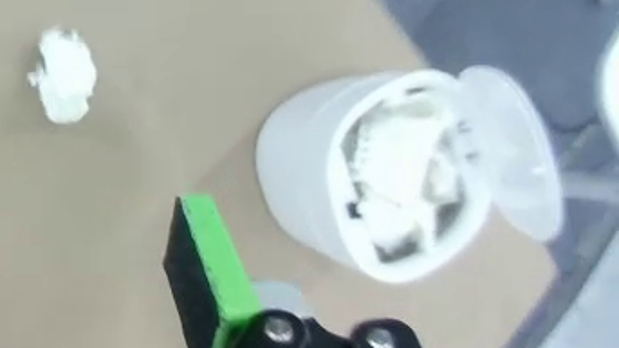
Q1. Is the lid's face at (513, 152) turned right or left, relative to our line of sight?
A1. left

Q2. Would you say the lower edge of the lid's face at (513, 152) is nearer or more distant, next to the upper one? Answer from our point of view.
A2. more distant

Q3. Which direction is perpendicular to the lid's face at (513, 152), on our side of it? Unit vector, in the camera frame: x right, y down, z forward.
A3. x=-0.95, y=0.30, z=-0.10

